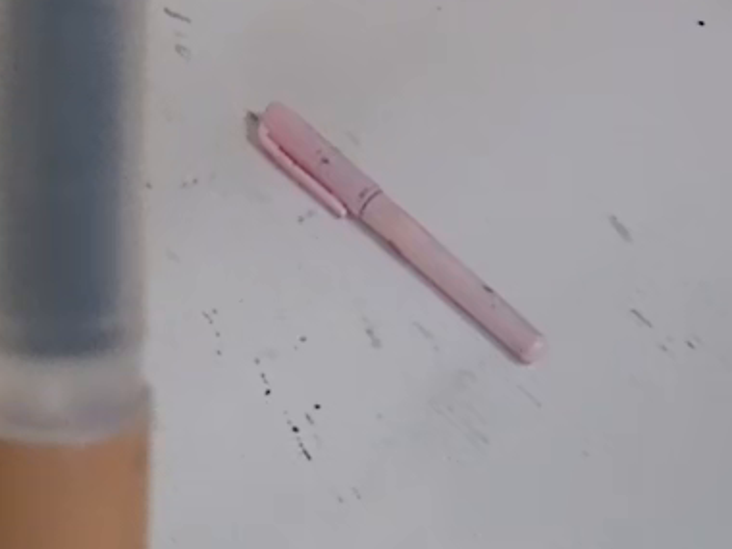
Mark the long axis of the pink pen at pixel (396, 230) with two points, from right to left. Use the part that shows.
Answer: (540, 352) and (256, 113)
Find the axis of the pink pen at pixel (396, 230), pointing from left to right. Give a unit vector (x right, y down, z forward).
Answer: (0.71, 0.60, -0.37)
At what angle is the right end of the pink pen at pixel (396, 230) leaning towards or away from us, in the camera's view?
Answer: Towards us by 22°.
